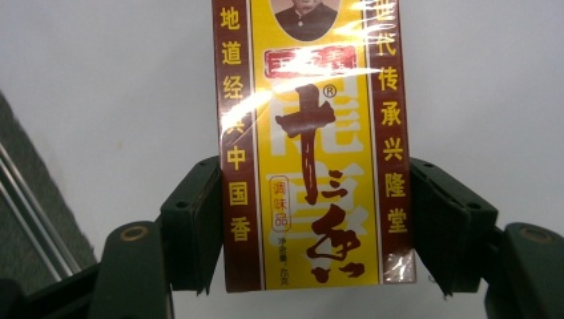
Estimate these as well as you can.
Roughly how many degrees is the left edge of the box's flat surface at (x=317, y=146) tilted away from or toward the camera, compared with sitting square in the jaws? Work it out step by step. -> Normal (right, down, forward): (-0.01, -0.06, -1.00)
Line between the fingertips: (1.00, 0.00, 0.00)
Result: 1 degree away
